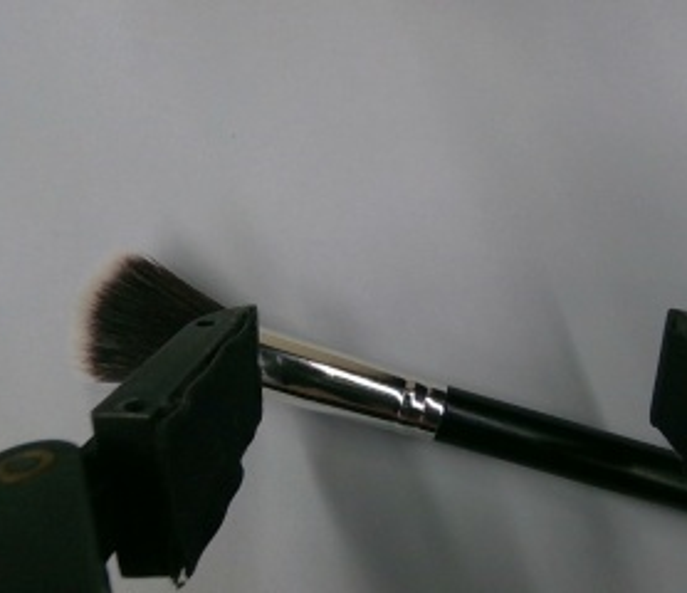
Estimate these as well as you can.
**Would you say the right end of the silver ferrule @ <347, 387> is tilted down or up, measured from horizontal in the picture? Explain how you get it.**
Ends: right <441, 418>; left <251, 355>
Result: Down

